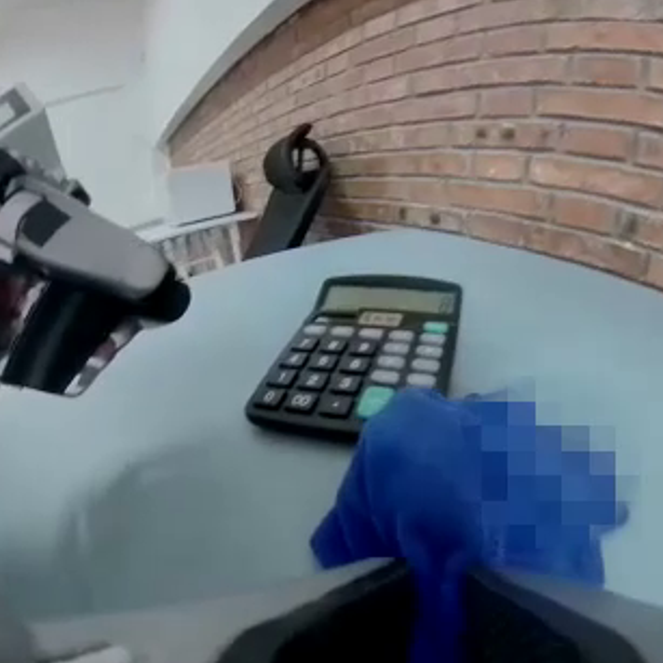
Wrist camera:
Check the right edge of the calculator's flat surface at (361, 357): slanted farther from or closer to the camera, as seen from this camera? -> Closer
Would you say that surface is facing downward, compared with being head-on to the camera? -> No
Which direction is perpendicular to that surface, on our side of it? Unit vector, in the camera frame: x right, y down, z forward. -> [-0.23, -0.79, -0.57]
